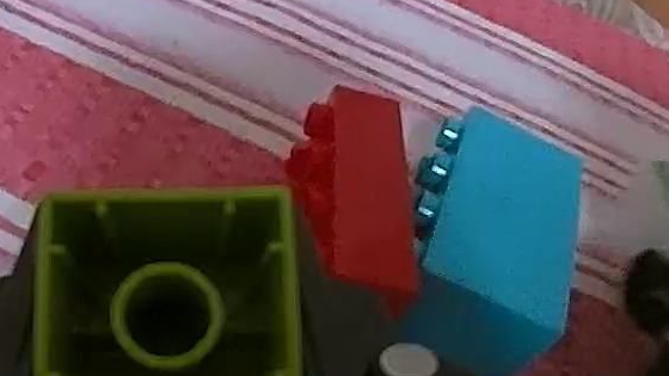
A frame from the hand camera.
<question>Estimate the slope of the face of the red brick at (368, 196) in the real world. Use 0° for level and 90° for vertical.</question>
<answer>2 deg</answer>
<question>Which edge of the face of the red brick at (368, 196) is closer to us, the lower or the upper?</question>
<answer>The lower edge</answer>
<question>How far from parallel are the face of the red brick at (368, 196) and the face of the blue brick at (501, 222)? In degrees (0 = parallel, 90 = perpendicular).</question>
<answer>2 deg</answer>
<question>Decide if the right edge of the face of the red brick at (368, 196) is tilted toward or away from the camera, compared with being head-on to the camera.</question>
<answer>Away from the camera</answer>
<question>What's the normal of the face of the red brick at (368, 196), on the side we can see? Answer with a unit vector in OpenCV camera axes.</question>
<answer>(0.31, -0.64, -0.70)</answer>
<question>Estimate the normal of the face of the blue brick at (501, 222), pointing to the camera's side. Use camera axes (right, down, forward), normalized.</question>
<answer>(0.33, -0.61, -0.72)</answer>
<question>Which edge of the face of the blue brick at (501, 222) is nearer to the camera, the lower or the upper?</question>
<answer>The lower edge</answer>
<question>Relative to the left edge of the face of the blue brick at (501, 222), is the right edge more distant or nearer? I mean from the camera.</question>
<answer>More distant</answer>
